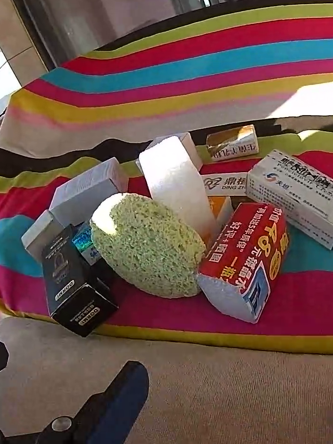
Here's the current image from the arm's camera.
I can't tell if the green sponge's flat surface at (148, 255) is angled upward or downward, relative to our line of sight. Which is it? Down
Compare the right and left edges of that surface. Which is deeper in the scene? Left
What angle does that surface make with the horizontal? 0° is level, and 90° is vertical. 83 degrees
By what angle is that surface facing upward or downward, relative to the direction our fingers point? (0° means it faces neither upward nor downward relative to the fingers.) Down by 40 degrees
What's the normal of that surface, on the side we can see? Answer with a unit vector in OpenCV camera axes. (-0.51, 0.65, -0.56)
